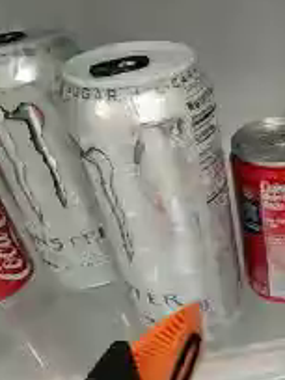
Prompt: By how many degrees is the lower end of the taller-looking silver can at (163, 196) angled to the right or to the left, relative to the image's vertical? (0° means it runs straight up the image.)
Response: To the right by 15°.

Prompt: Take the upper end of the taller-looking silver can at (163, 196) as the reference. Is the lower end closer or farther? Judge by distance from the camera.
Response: Farther.

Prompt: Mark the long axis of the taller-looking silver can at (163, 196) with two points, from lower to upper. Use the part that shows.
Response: (200, 334) and (122, 43)

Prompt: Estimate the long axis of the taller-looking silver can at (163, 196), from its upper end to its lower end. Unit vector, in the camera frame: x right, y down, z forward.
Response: x=0.23, y=0.85, z=0.47

